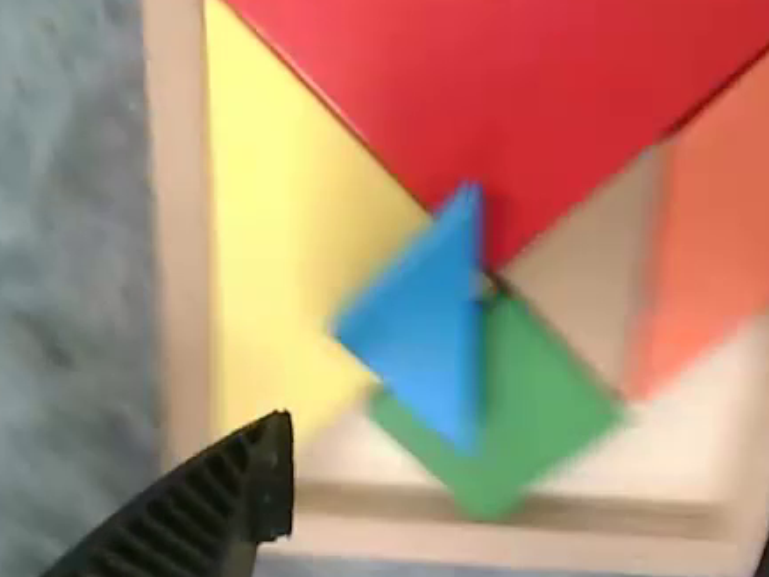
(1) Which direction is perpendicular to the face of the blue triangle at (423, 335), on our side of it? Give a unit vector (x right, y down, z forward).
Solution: [-0.07, 0.37, -0.93]
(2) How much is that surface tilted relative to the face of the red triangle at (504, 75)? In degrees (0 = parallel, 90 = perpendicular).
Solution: 2 degrees
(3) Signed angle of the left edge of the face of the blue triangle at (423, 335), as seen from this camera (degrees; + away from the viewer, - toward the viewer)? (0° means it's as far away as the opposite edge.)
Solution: 2
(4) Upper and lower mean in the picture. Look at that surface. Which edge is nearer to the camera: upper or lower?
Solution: The upper edge
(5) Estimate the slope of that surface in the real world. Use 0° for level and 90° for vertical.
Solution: 3 degrees
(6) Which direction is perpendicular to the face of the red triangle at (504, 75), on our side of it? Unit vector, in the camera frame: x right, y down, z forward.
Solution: [-0.04, 0.34, -0.94]
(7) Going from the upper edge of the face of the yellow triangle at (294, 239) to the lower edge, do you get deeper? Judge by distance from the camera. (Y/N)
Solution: Y
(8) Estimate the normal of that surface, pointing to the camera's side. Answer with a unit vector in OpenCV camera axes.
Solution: [-0.06, 0.35, -0.94]
